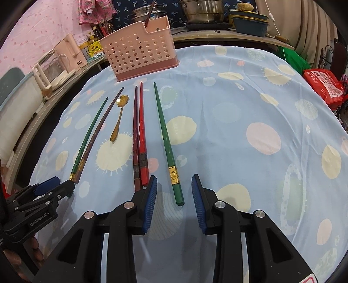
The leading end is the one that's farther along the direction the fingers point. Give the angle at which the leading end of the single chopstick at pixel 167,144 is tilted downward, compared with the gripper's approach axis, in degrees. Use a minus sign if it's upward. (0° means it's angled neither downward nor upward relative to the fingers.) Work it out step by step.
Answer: Ends: upper 154,82; lower 181,206
Axis, lower to upper (right, down, forward): x=-0.19, y=-0.75, z=0.64
Fingers: x=0.00, y=-0.22, z=0.98
Result: -37
